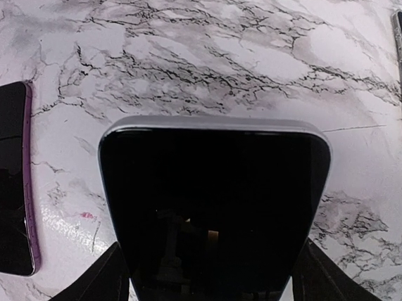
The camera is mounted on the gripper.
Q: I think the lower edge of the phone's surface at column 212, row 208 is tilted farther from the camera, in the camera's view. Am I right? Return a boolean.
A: True
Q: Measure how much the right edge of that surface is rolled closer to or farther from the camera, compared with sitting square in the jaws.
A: 0°
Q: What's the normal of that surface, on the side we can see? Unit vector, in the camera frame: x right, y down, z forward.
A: (-0.02, 0.44, -0.90)
